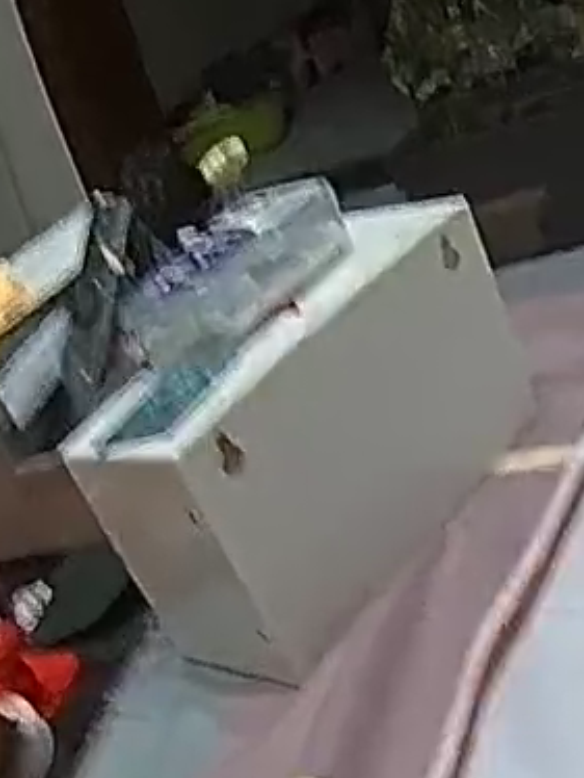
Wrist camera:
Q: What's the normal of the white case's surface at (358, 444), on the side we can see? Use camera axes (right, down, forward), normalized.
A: (0.62, 0.01, -0.79)
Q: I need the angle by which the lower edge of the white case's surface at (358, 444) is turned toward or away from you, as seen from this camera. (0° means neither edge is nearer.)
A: Away by 3°
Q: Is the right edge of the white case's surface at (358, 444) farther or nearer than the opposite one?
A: Farther
